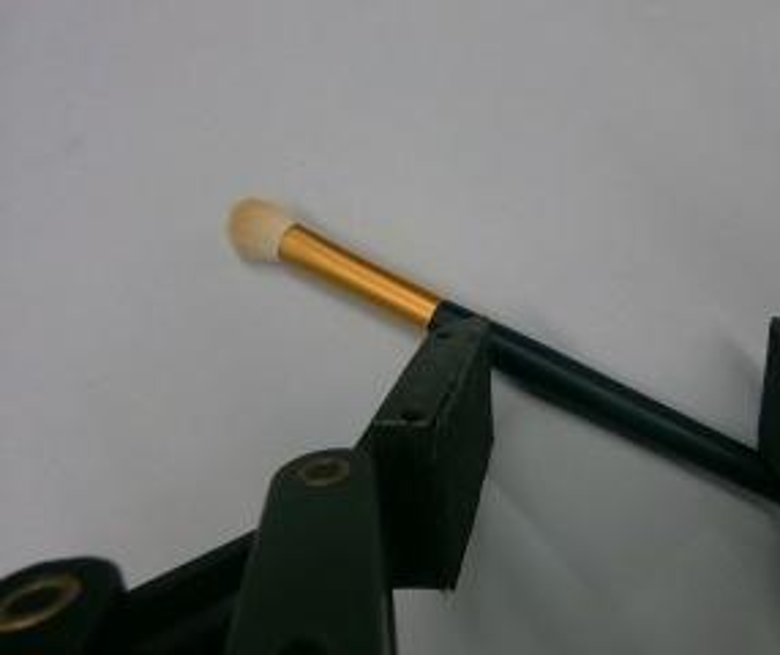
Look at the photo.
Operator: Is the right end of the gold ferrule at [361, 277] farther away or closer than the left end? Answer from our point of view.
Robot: closer
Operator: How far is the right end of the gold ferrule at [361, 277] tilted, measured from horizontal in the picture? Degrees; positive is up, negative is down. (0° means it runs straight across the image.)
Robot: -26
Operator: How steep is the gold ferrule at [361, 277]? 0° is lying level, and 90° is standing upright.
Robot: 0 degrees
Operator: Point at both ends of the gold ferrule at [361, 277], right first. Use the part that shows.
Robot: [434, 313] and [281, 238]
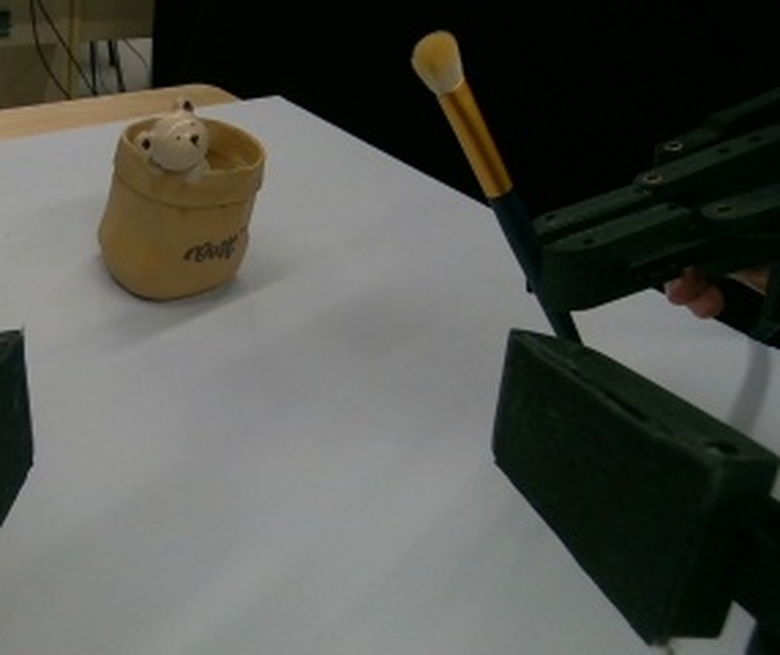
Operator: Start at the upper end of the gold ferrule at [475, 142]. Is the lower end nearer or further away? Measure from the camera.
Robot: further away
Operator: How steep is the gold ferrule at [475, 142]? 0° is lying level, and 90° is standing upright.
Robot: 43 degrees
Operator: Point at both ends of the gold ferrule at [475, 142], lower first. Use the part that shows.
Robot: [502, 195] and [448, 88]
